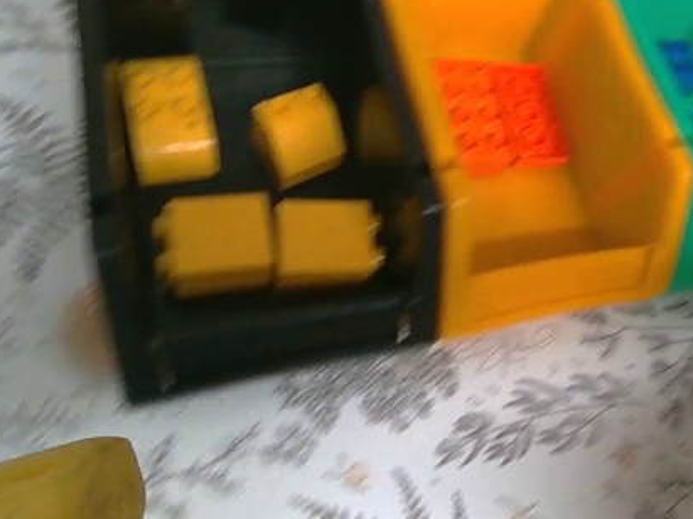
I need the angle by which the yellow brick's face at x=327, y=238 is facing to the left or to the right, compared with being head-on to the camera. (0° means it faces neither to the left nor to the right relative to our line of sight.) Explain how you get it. Normal (right, down, forward): x=0.16, y=-0.34, z=-0.93
Result: Right by 8°.
